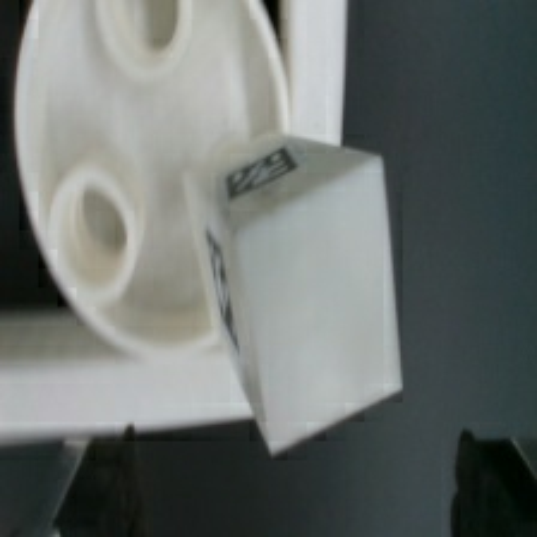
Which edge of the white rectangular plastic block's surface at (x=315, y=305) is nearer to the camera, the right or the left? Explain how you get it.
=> Normal (right, down, forward): x=0.14, y=0.34, z=-0.93
Result: The left edge.
